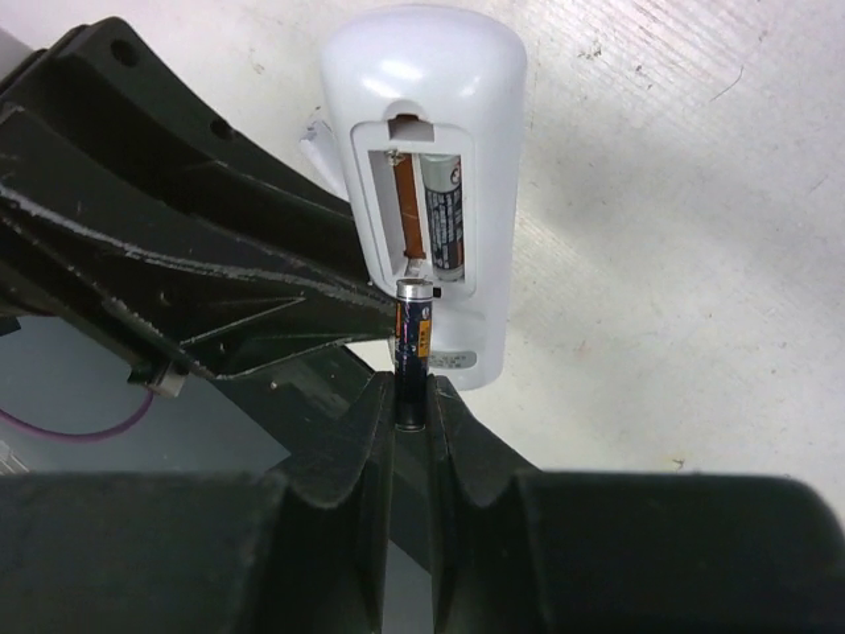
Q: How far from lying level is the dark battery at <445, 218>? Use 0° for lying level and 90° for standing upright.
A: 30°
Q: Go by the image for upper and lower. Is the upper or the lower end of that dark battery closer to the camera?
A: upper
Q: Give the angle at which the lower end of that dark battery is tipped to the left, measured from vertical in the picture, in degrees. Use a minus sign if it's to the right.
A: -6
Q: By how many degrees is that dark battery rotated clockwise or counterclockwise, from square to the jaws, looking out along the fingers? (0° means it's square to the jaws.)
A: CCW by 7°
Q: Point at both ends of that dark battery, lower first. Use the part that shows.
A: <451, 281> and <438, 153>
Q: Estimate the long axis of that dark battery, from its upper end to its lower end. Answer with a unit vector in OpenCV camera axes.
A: x=0.11, y=0.61, z=0.79
